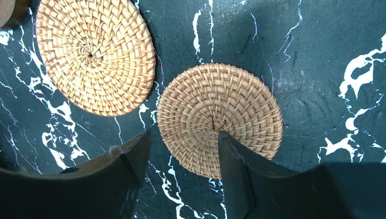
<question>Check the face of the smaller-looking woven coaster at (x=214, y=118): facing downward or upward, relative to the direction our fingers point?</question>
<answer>Up</answer>
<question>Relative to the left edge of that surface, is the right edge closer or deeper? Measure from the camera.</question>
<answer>Closer</answer>
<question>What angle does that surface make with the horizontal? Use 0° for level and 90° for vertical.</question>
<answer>0 degrees</answer>
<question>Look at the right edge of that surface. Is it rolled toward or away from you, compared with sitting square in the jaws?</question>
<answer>Toward</answer>
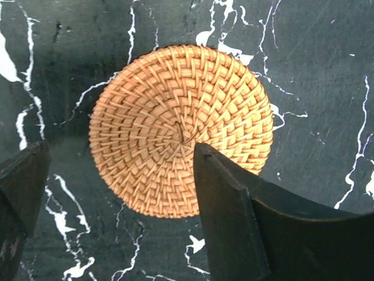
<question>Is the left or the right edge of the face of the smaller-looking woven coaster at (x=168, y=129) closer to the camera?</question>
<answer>Left</answer>
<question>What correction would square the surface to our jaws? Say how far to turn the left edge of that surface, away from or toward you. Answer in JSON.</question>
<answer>{"turn": "away", "degrees": 2}</answer>
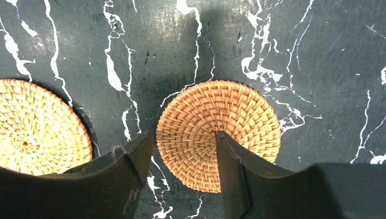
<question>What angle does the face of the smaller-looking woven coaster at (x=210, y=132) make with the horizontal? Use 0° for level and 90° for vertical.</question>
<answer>3 degrees</answer>
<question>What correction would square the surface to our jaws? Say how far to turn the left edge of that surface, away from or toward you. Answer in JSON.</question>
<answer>{"turn": "toward", "degrees": 5}</answer>
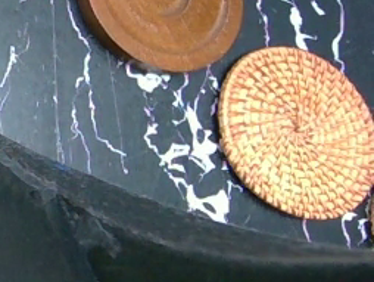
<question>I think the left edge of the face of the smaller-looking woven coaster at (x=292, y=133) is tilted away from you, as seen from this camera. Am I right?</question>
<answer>No</answer>
